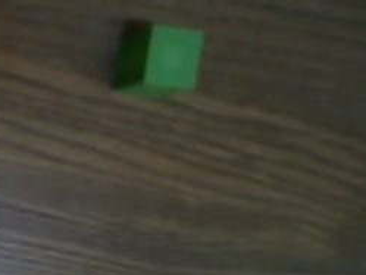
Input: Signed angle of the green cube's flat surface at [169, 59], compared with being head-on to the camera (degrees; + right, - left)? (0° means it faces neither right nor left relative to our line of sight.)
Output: 37
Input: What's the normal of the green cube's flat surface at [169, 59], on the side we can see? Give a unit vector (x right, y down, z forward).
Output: x=0.63, y=-0.03, z=-0.78
